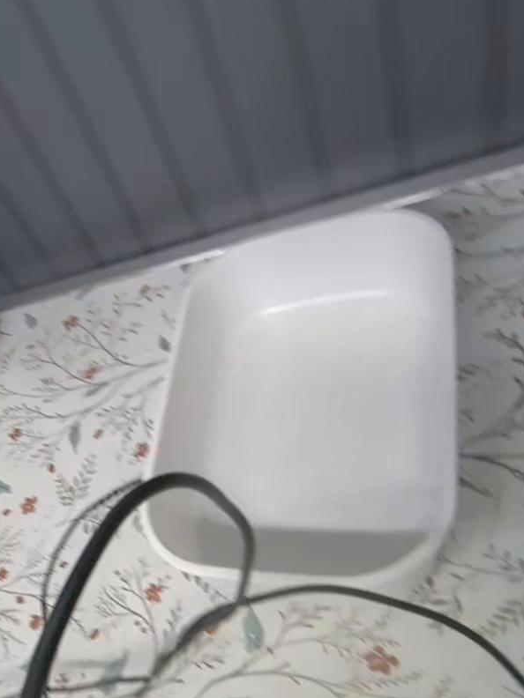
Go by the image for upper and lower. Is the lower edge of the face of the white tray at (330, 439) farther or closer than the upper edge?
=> Closer.
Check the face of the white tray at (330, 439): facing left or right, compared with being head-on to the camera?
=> Left.
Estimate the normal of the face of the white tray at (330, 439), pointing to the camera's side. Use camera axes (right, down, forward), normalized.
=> x=-0.28, y=-0.60, z=-0.75
